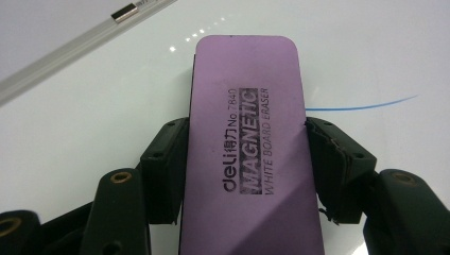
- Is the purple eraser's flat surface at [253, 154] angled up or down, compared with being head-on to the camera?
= Up.
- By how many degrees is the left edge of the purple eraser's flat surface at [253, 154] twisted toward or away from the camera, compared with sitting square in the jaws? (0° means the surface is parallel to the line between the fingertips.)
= 0°.
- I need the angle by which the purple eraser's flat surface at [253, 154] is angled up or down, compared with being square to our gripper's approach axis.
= Up by 39°.
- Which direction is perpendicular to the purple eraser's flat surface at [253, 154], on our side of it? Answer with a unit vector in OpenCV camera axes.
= [0.00, -0.37, -0.93]
